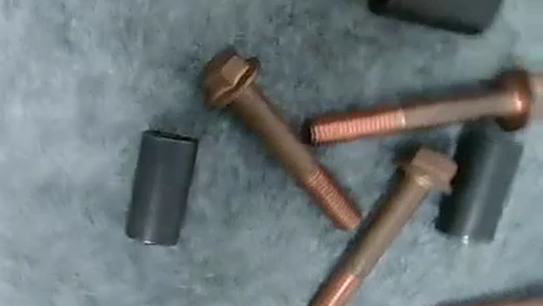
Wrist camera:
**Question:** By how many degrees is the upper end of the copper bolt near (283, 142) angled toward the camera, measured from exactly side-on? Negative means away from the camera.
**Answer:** 26

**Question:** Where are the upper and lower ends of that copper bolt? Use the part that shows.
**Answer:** (212, 59) and (355, 227)

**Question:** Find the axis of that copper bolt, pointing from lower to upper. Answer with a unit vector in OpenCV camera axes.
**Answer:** [-0.59, -0.69, -0.42]

